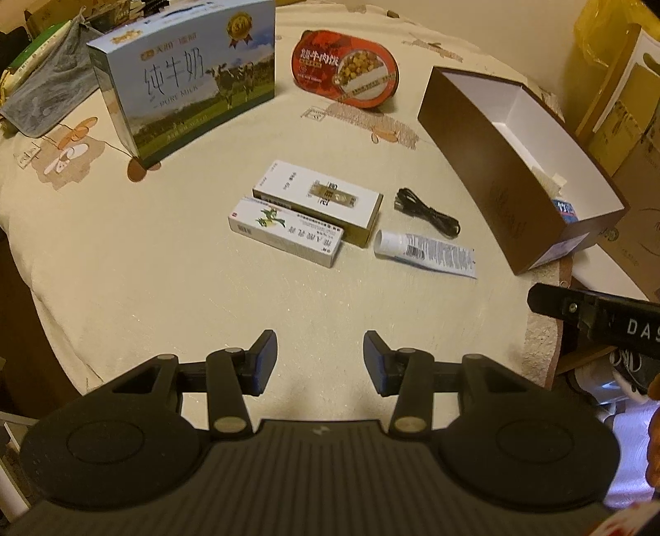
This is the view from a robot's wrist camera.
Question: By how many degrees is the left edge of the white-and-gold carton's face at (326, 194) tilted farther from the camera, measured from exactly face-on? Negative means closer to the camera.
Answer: -6

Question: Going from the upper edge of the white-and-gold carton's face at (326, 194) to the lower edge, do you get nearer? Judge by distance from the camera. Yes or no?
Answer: Yes.

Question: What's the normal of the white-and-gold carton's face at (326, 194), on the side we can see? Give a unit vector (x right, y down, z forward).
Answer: x=0.09, y=-0.46, z=-0.88

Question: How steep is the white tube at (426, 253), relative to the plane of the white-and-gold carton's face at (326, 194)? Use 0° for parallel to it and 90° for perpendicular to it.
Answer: 12°.

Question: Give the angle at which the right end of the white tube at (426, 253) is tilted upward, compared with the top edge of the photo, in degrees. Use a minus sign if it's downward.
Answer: -14

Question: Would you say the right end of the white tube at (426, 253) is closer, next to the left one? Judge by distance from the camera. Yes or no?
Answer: No.

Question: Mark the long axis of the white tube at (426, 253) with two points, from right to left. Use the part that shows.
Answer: (478, 267) and (373, 241)

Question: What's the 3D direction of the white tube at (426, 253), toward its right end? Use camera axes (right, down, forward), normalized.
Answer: x=0.95, y=0.19, z=0.24

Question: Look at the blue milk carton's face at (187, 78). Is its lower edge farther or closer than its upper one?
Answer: Farther.

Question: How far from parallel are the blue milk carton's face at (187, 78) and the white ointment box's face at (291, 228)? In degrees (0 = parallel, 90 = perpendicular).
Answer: 89°.

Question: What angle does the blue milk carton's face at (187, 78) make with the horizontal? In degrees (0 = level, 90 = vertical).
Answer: 89°.

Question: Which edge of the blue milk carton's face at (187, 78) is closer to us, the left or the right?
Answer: Left.

